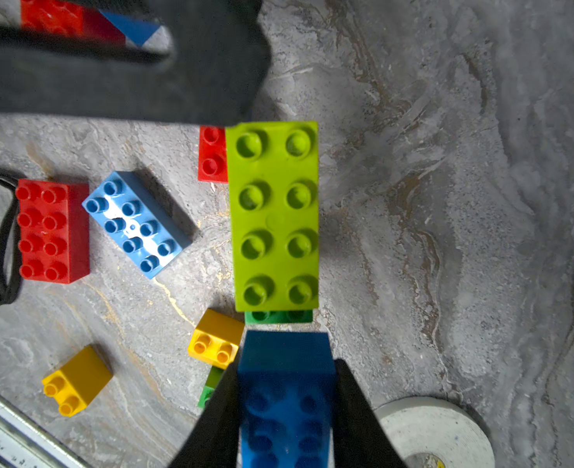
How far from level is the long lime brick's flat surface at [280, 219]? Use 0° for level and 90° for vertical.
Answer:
1 degree.
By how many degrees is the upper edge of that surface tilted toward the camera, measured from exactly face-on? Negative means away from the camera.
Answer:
7
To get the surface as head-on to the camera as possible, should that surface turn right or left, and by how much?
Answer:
0 degrees.
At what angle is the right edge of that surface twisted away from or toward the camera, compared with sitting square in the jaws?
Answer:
Away from the camera by 1 degree.
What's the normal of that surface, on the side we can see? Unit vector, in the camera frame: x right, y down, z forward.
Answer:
[0.02, 0.17, -0.98]
